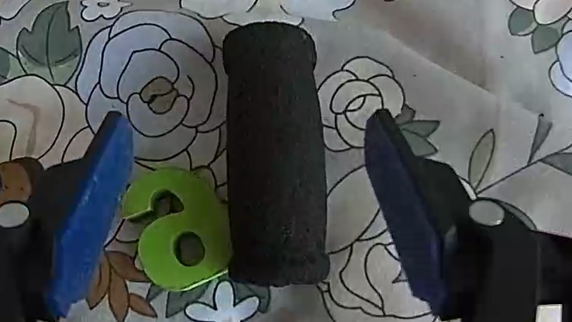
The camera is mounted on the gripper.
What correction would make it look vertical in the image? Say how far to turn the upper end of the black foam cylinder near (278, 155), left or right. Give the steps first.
Ends: upper (268, 22); lower (286, 287)
Result: turn it 4 deg right
